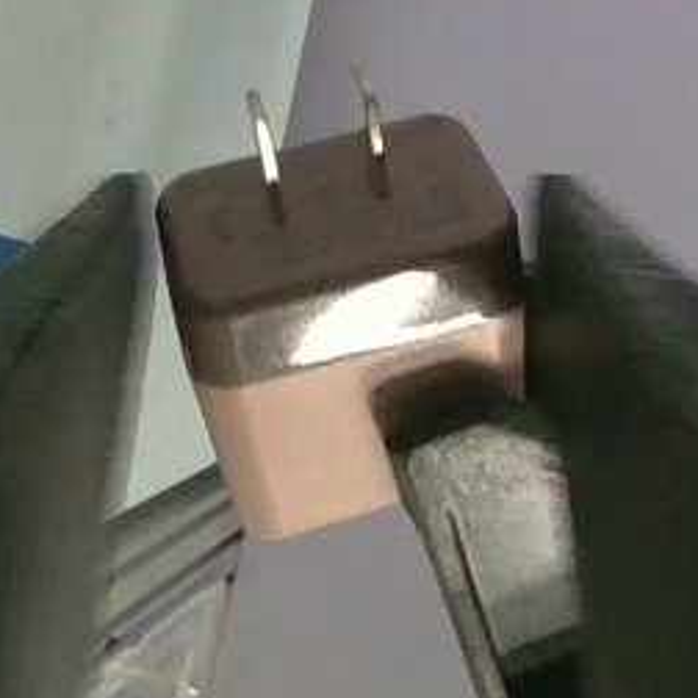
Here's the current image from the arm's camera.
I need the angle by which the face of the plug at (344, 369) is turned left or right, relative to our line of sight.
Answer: 17° right
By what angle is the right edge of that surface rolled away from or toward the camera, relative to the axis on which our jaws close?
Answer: 13° away
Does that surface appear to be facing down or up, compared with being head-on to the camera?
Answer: down
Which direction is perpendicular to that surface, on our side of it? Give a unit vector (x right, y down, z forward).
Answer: x=0.23, y=0.61, z=-0.76
